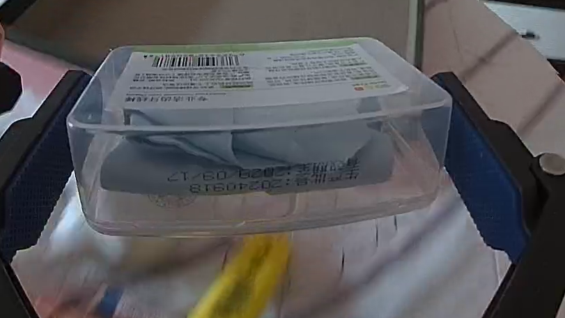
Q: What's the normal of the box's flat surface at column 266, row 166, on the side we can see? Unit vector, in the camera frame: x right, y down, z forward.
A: (0.13, 0.31, -0.94)
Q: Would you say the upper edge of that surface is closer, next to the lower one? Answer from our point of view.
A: Yes.
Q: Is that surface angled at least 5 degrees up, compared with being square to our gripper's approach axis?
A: Yes.
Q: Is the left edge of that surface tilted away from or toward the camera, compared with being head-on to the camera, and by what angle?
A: Toward the camera by 6 degrees.
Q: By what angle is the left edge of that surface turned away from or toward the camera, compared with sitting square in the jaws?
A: Toward the camera by 4 degrees.
